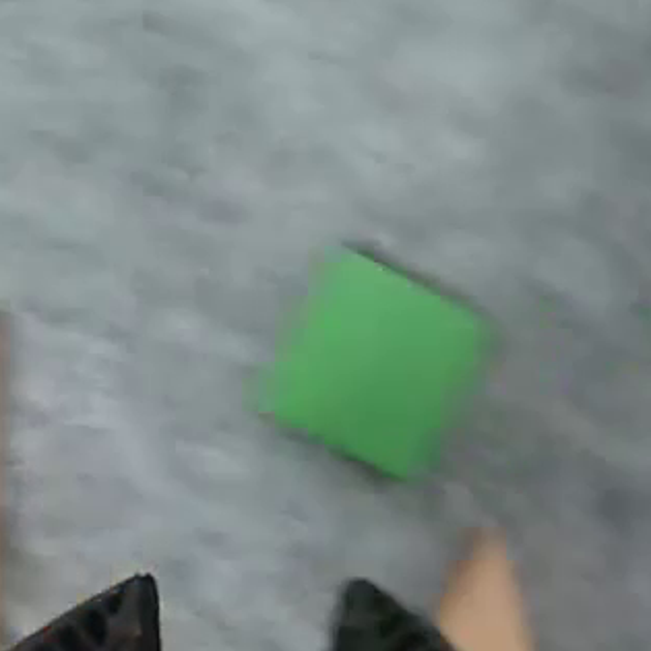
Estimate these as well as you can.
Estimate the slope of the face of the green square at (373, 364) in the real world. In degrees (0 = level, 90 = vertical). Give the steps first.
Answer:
Normal (right, down, forward): x=0.22, y=-0.08, z=-0.97
Up: x=0.22, y=-0.08, z=-0.97
Result: 0 degrees.
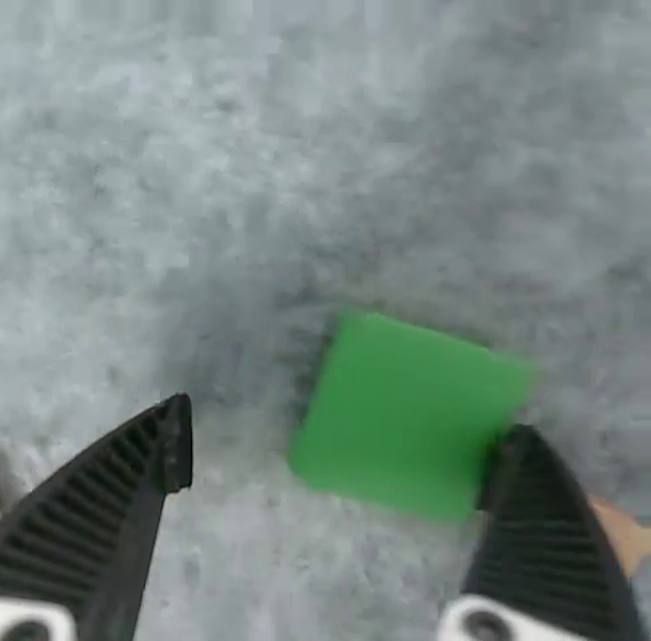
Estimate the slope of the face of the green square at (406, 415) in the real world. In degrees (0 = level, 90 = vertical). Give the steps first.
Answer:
Normal (right, down, forward): x=0.13, y=0.16, z=-0.98
Up: x=0.13, y=0.18, z=-0.98
Result: 1 degree.
